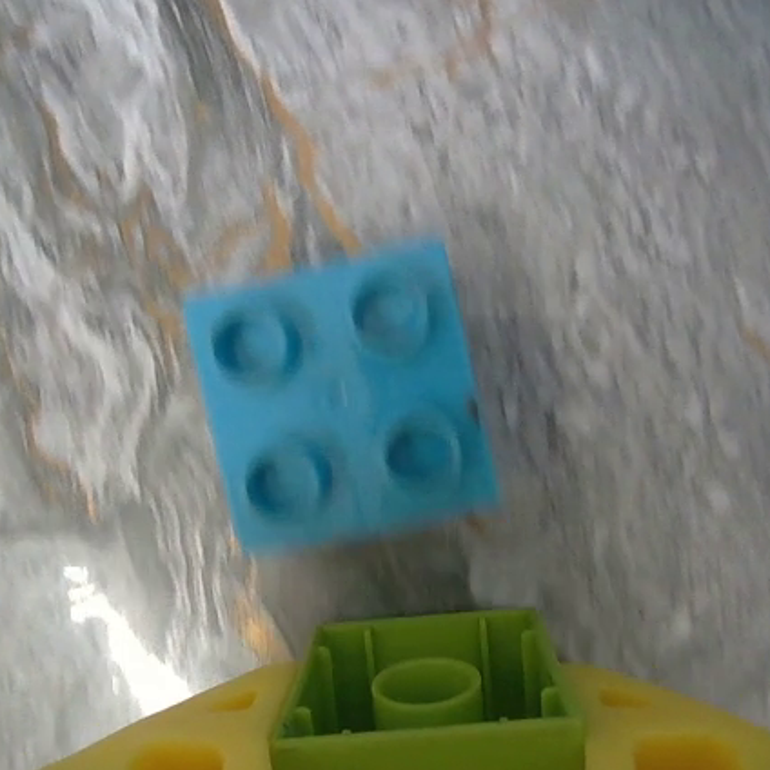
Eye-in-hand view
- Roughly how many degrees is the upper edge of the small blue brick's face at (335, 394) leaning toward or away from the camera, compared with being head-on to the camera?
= 1° away
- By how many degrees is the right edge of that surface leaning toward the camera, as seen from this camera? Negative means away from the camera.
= 11
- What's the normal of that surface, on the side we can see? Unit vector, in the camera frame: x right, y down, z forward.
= (-0.12, -0.03, -0.99)
